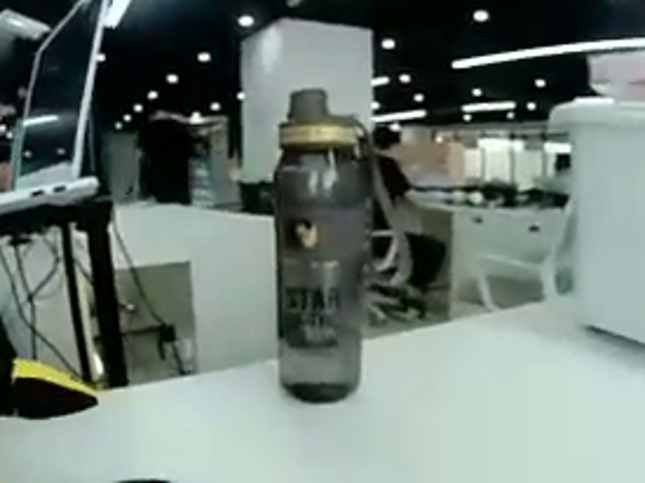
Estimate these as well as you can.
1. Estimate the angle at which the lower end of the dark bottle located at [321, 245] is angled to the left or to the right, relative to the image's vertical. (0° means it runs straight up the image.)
To the left by 2 degrees
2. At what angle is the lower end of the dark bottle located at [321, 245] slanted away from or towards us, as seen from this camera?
Away from us by 3 degrees
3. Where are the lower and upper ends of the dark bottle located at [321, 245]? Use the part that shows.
[316, 401] and [325, 90]
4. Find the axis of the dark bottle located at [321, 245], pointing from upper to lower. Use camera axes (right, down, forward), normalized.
(-0.03, 1.00, 0.03)
